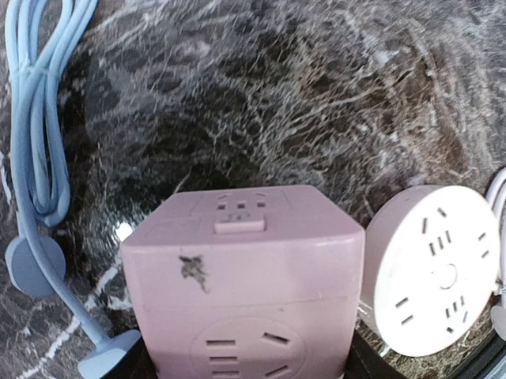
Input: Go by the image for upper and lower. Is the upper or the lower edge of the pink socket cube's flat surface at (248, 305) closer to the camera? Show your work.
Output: Normal (right, down, forward): x=0.04, y=0.17, z=-0.98
Result: The upper edge
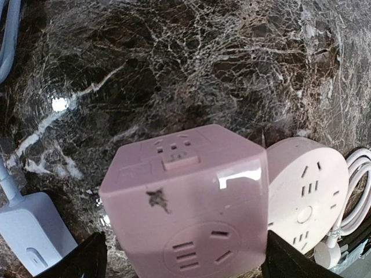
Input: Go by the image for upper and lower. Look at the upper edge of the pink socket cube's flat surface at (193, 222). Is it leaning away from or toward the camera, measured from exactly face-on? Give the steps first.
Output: Normal (right, down, forward): x=0.16, y=0.23, z=-0.96
Result: Toward the camera
